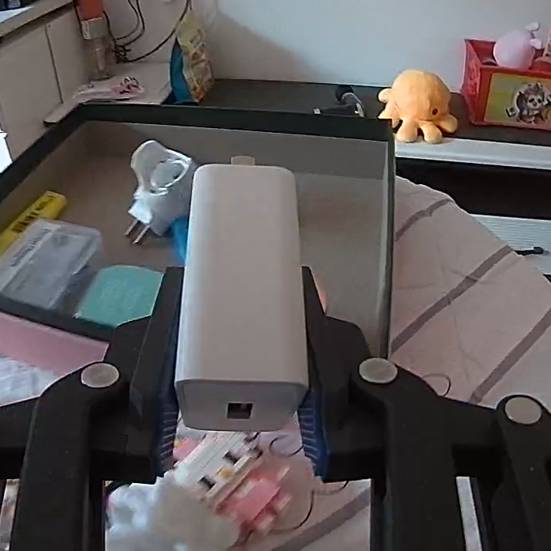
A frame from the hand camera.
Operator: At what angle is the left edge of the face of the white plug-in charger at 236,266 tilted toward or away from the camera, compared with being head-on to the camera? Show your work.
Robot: Normal (right, down, forward): x=0.10, y=-0.58, z=-0.81
Result: toward by 3 degrees
